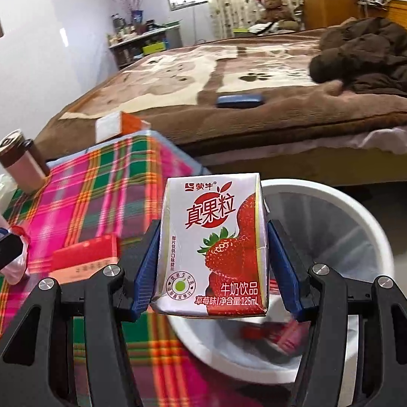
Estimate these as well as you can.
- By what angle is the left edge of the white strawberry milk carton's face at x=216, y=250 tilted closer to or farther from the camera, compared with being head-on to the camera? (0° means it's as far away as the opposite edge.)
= 8° farther
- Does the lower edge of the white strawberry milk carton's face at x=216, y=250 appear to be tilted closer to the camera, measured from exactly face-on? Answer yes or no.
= yes
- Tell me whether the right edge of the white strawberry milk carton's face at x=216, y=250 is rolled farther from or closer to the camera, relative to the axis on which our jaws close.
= closer
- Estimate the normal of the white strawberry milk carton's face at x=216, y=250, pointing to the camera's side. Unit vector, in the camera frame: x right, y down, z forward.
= [-0.18, -0.50, -0.85]
